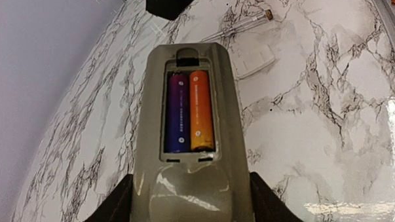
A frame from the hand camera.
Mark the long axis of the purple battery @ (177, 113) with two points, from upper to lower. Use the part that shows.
(178, 74) and (176, 153)
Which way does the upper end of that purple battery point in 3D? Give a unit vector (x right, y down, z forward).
x=-0.03, y=-0.84, z=0.53
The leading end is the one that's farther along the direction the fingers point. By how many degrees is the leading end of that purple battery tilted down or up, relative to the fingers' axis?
23 degrees up
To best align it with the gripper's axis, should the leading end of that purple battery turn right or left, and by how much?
0 degrees
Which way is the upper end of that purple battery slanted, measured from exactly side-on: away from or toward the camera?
away from the camera
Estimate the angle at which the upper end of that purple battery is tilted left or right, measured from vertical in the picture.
2 degrees right
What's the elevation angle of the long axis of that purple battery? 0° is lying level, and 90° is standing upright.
2 degrees
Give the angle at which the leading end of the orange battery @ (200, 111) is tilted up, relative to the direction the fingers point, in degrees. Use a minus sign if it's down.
23
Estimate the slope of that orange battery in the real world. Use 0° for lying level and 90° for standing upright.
2 degrees
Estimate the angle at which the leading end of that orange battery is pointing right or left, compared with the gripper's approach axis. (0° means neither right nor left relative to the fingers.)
2 degrees left
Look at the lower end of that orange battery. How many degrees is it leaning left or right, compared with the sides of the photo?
5 degrees right
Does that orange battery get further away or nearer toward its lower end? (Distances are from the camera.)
nearer
